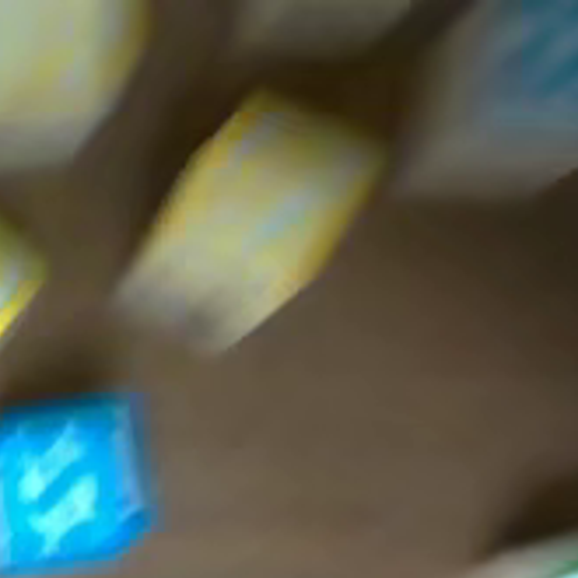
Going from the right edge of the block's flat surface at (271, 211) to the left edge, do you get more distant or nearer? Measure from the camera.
nearer
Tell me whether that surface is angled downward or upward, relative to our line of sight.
up
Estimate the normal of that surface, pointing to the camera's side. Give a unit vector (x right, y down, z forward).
(0.28, -0.23, -0.93)
